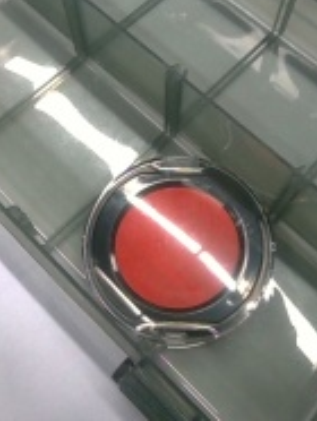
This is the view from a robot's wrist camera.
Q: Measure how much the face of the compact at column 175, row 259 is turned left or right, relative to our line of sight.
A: right by 1°
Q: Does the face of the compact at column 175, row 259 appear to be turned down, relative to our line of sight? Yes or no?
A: no
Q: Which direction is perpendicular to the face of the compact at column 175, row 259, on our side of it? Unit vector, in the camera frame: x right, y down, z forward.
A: (-0.01, -0.29, -0.96)
